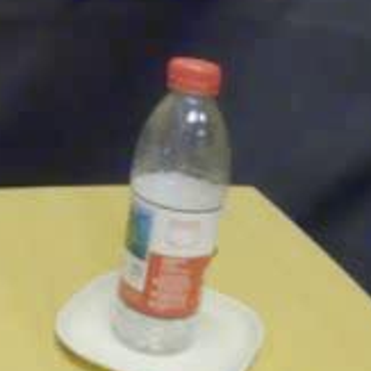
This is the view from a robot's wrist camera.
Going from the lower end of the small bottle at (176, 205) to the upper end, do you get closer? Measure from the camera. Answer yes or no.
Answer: yes
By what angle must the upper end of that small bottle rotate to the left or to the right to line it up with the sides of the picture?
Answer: turn it 9° left
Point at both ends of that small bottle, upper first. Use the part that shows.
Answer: (194, 58) and (148, 353)
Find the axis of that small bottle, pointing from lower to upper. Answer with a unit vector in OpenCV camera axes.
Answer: [0.16, -0.97, -0.18]
